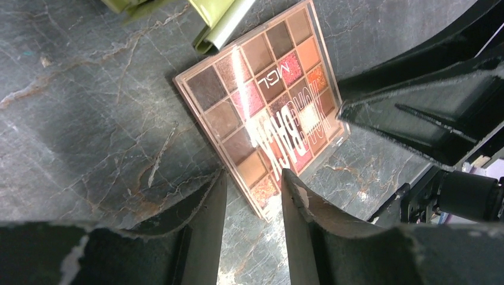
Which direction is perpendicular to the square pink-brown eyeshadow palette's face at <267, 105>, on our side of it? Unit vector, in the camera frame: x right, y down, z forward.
x=0.57, y=0.16, z=-0.80
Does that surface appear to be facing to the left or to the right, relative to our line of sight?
to the right
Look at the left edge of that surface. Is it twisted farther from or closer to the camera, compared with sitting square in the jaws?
closer to the camera
